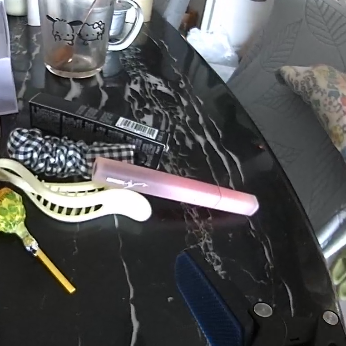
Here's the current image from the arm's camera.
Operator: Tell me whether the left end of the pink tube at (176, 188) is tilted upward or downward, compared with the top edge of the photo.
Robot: up
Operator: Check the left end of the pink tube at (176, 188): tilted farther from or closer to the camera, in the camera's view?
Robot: closer
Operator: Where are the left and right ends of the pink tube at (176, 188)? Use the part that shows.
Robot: (92, 168) and (258, 208)
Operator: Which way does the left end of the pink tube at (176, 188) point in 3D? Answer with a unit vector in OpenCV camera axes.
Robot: [-0.88, -0.22, -0.43]
